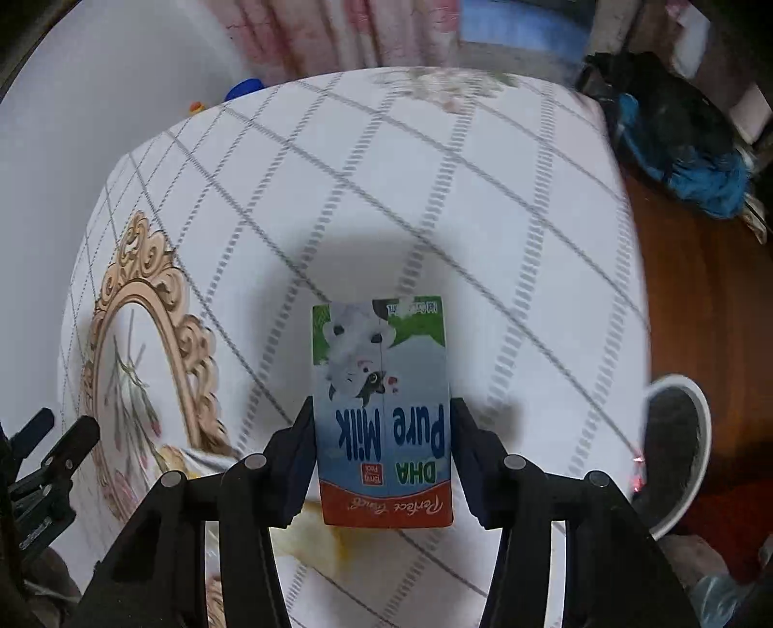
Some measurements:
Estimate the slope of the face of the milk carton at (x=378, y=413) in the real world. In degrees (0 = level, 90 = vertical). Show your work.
Normal (right, down, forward): x=-0.13, y=-0.22, z=-0.97
Up: x=-0.14, y=-0.21, z=-0.97
Result: 1°
